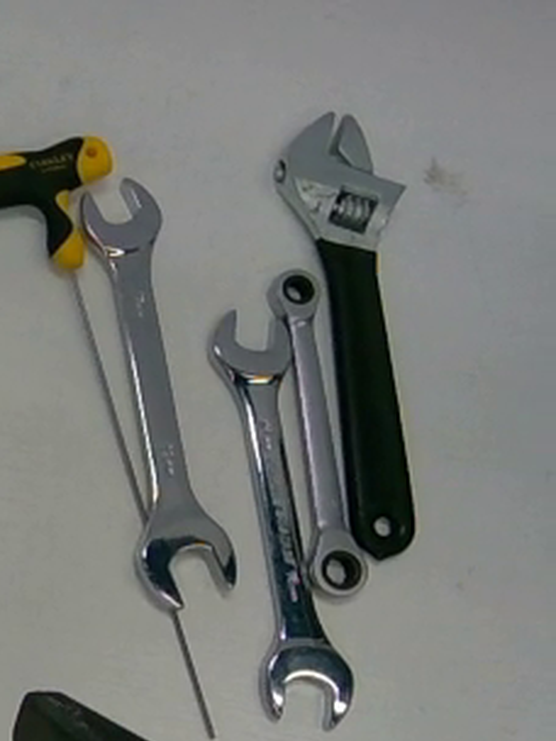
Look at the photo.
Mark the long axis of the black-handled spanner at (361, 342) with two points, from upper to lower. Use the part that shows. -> (332, 113) and (388, 558)
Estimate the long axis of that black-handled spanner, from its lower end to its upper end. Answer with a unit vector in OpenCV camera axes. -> [-0.14, -0.94, 0.32]
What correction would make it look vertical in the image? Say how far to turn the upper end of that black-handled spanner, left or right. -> turn it 7 degrees right
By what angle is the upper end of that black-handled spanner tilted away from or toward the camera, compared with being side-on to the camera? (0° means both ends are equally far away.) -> 20 degrees away
